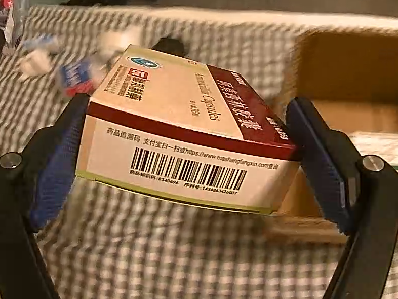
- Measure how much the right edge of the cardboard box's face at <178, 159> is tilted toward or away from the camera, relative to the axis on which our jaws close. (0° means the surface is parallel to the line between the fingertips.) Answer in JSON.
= {"direction": "away", "degrees": 4}
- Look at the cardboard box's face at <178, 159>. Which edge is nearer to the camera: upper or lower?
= Upper
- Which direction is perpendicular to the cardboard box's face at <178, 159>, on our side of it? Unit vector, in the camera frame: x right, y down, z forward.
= [0.09, 0.47, -0.88]
